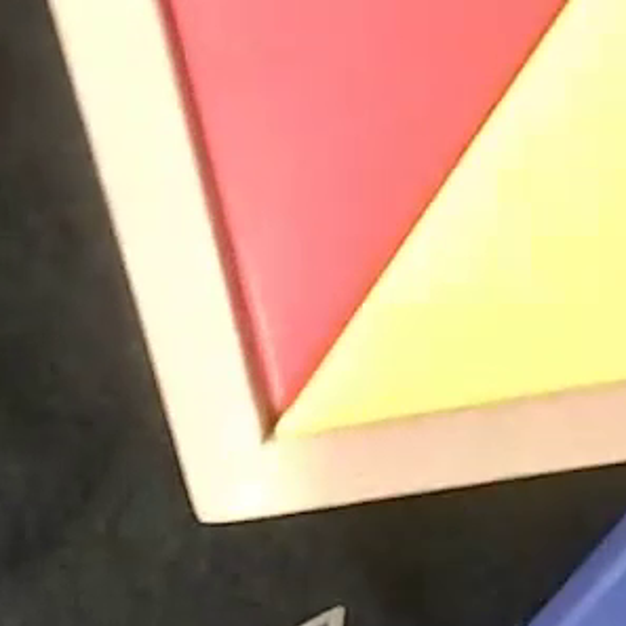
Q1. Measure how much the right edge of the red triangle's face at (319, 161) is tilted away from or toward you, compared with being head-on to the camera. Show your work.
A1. Normal (right, down, forward): [-0.10, 0.22, -0.97]
Result: 5° toward me

